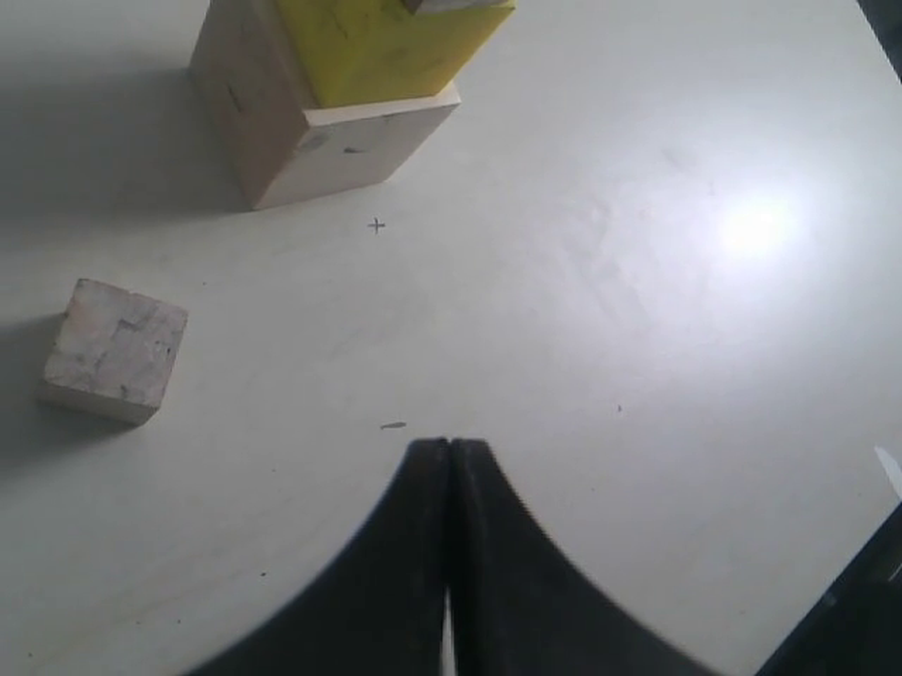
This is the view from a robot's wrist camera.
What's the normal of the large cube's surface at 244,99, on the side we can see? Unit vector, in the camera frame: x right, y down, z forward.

[-0.75, 0.32, -0.58]

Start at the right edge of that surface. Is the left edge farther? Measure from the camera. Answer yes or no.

yes

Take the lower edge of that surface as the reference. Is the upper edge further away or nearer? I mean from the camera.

nearer

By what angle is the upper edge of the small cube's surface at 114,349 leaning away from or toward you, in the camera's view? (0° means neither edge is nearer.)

15 degrees away from me

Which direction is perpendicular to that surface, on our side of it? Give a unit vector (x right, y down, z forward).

[0.51, -0.27, -0.82]

